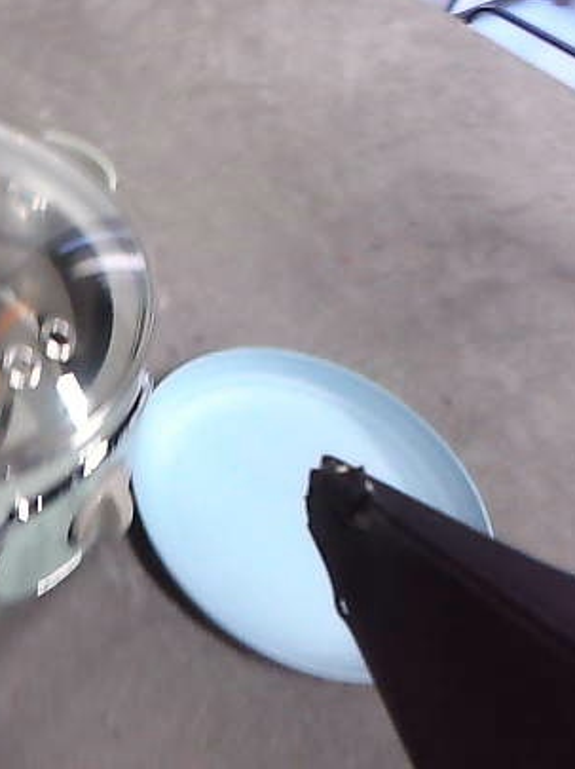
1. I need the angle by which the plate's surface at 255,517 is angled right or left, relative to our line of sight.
Right by 24 degrees
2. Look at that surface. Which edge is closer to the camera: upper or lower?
The lower edge
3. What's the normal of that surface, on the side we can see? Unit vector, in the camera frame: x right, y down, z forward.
[0.36, -0.62, -0.69]
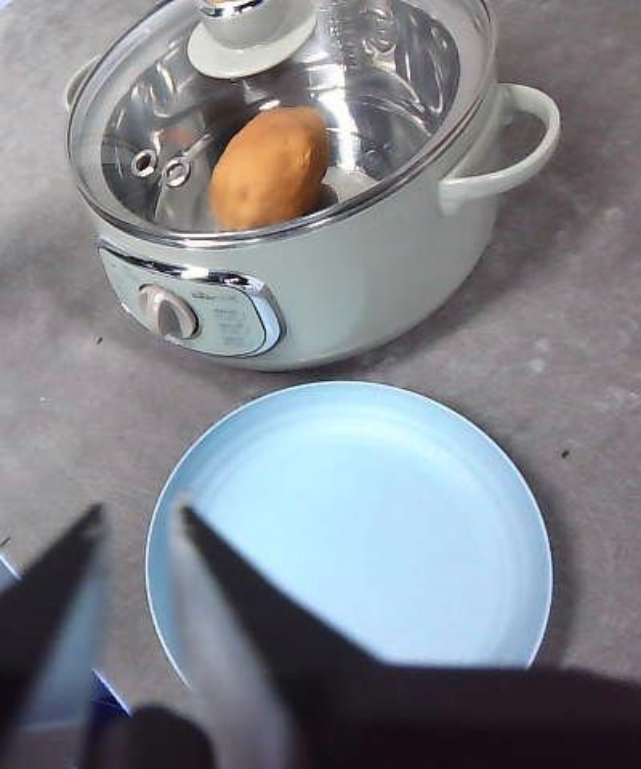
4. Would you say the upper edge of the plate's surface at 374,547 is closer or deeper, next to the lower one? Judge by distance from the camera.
Deeper
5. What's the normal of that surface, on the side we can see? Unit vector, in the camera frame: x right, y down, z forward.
[-0.16, -0.50, -0.85]
